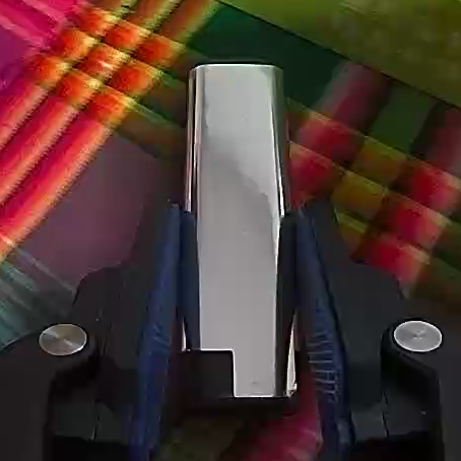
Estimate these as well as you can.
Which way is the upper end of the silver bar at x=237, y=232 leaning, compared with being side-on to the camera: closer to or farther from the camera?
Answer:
farther from the camera
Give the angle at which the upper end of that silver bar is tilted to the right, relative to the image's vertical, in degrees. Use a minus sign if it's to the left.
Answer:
-2
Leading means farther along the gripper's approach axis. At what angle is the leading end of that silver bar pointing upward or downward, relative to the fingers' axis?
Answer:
upward by 38°
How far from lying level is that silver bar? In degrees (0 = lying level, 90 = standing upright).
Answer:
0°
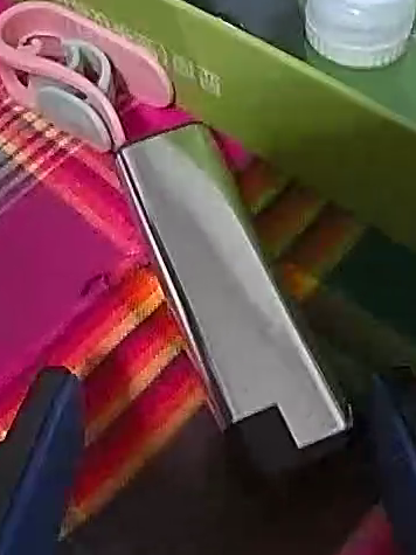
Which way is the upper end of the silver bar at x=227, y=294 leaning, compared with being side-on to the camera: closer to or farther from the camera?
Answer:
farther from the camera
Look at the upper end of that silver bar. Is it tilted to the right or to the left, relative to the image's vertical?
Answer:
to the left
